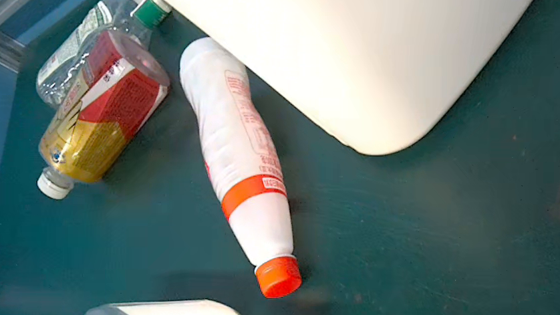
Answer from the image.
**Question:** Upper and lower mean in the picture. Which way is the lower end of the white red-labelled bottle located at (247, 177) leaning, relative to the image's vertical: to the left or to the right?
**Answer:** right

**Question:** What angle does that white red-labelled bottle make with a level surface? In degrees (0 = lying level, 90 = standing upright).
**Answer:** 11 degrees

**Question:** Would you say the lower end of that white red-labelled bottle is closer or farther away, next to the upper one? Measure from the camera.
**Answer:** closer

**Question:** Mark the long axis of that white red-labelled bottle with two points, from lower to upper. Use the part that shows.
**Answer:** (287, 294) and (200, 39)

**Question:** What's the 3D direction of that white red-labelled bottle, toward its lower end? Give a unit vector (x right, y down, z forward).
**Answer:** (0.31, 0.80, -0.51)

